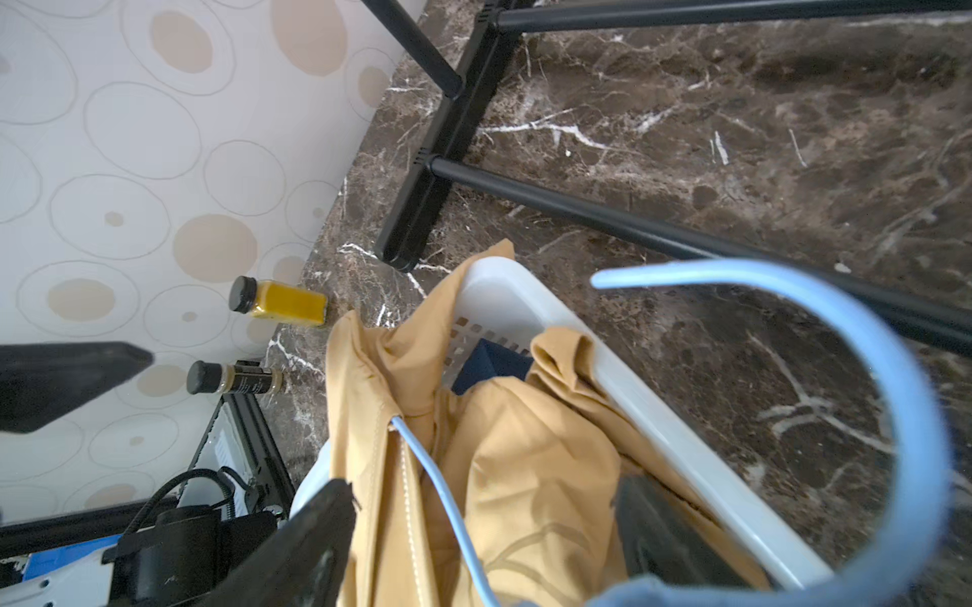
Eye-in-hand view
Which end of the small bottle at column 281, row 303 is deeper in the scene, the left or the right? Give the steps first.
Ends: left column 230, row 290; right column 326, row 314
Axis, right to left (right, down, forward): x=-0.59, y=-0.24, z=-0.77
Result: right
